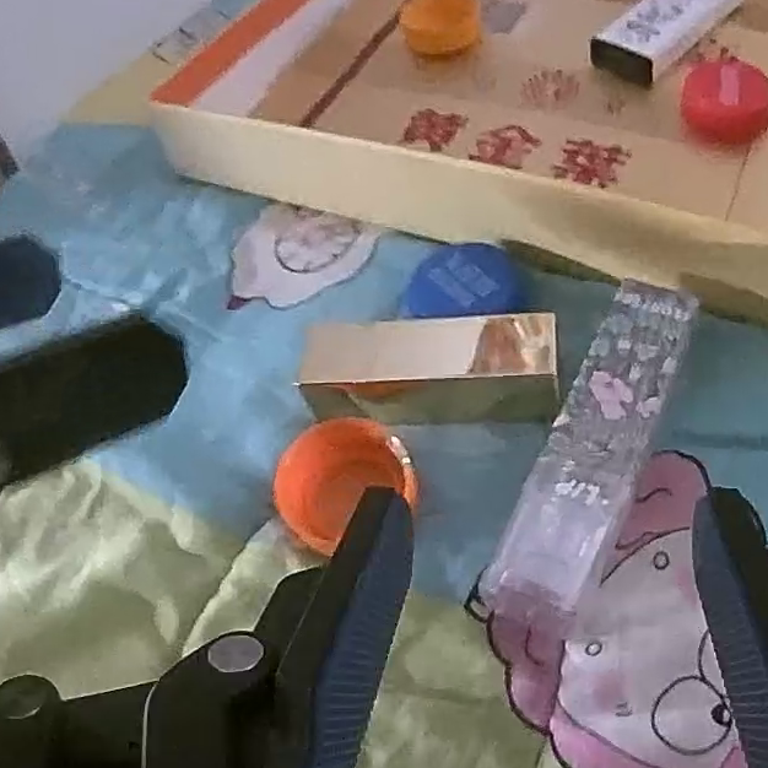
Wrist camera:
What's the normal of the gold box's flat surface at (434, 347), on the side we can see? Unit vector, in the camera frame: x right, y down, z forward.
(-0.25, -0.53, -0.81)
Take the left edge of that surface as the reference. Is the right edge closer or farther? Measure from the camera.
closer
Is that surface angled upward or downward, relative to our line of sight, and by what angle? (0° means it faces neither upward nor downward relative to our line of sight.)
upward by 36°
